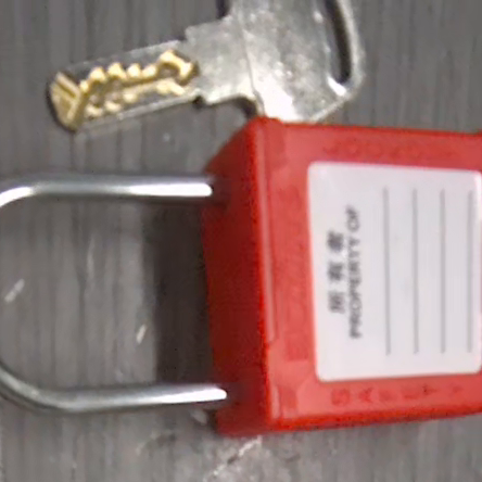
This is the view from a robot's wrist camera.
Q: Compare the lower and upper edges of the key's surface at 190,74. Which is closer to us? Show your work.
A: Normal (right, down, forward): (0.41, -0.21, -0.89)
Result: lower
